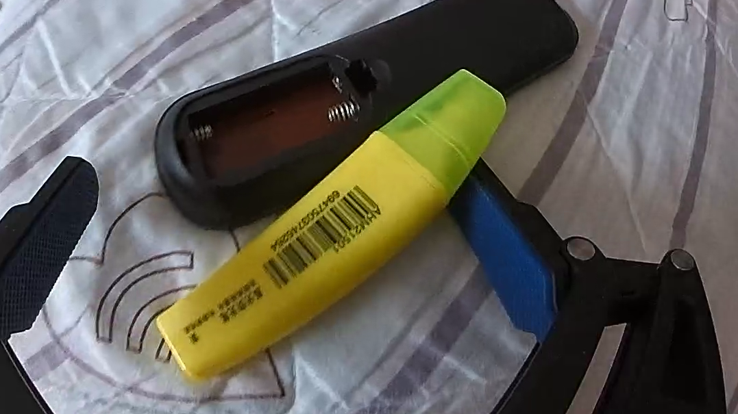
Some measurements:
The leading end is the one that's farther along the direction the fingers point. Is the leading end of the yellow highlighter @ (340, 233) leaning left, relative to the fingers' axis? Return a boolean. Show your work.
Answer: Ends: right (489, 83); left (171, 356)
Axis, left to right (right, down, forward): [0.73, -0.67, 0.14]
Fingers: [-0.22, -0.62, 0.76]
Result: False
